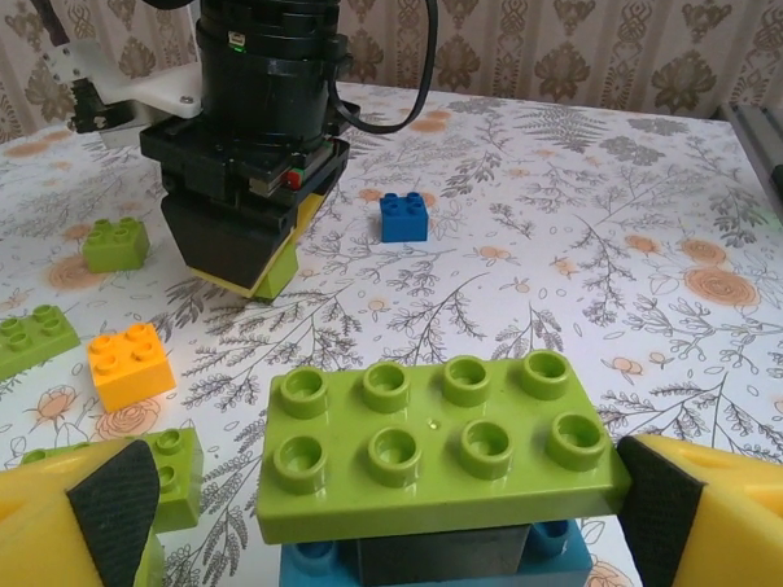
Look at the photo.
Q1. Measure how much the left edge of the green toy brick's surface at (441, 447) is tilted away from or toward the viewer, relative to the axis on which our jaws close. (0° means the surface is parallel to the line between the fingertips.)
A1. 1° toward

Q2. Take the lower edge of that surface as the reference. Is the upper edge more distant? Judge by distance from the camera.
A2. yes

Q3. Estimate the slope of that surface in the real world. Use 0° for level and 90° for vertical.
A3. 2°

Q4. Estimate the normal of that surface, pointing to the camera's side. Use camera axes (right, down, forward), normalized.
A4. (0.01, -0.78, -0.63)

